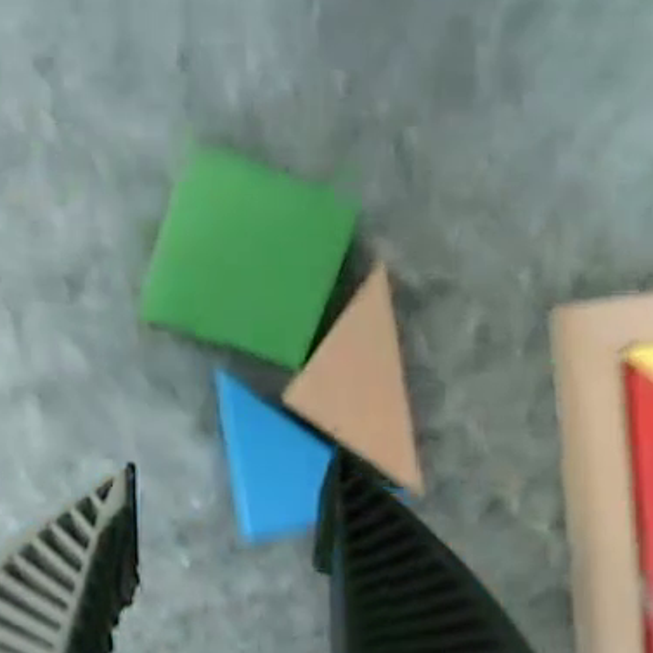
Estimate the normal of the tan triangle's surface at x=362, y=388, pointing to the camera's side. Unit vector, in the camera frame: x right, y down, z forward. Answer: x=0.19, y=-0.07, z=-0.98
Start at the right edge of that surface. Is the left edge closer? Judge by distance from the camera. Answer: Yes.
